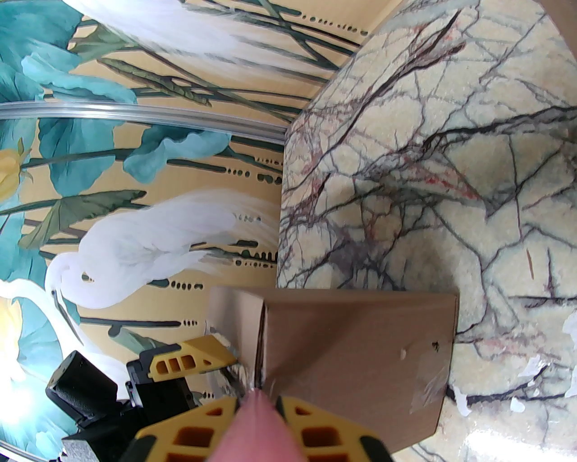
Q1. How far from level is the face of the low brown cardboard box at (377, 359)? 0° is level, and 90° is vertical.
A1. 85 degrees

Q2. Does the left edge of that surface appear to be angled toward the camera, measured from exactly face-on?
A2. yes

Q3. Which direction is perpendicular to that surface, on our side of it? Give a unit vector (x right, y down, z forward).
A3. (0.44, -0.12, -0.89)

